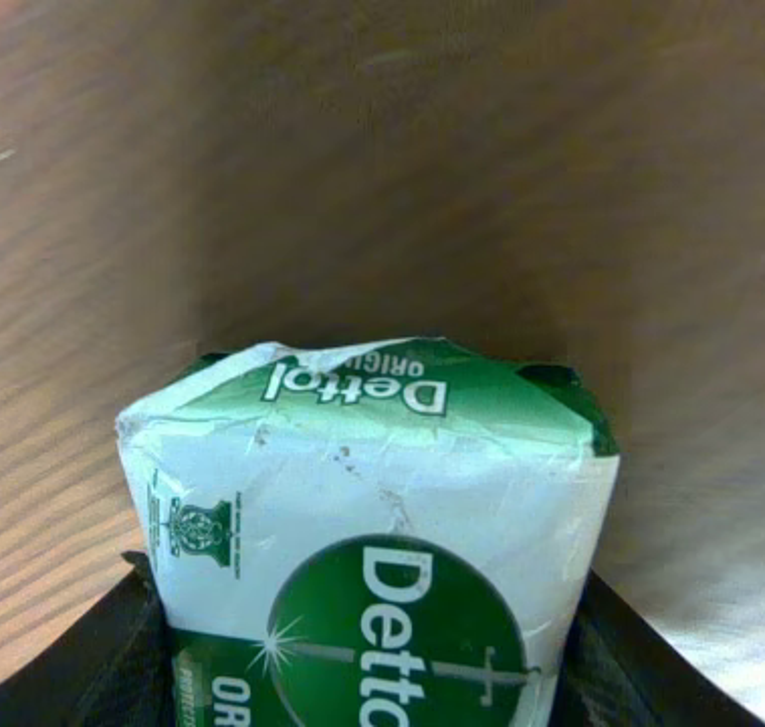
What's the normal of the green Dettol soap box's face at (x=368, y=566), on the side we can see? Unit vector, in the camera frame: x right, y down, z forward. [-0.13, 0.22, -0.97]
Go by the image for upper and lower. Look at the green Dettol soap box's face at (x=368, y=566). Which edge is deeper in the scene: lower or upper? lower
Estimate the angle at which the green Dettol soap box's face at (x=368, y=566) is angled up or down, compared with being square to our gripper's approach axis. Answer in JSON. {"direction": "up", "degrees": 12}
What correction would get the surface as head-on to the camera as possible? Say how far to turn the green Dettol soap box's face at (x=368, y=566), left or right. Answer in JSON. {"turn": "right", "degrees": 10}
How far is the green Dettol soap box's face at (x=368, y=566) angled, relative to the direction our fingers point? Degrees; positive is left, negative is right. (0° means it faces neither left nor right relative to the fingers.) 8
